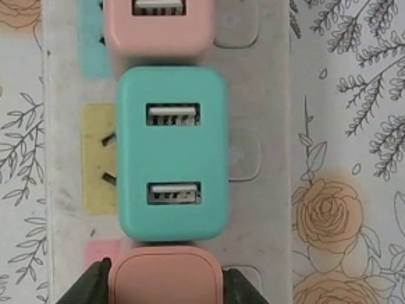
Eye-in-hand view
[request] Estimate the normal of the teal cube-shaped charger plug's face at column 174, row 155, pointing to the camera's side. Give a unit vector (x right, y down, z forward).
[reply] (0.14, -0.07, -0.99)
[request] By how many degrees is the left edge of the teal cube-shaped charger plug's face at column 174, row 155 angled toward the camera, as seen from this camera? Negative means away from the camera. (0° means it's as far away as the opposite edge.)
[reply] 5
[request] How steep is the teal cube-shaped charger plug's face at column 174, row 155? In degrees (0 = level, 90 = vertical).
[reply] 1°
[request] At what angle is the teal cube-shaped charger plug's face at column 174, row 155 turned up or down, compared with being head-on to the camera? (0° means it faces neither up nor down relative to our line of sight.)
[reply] 4° up
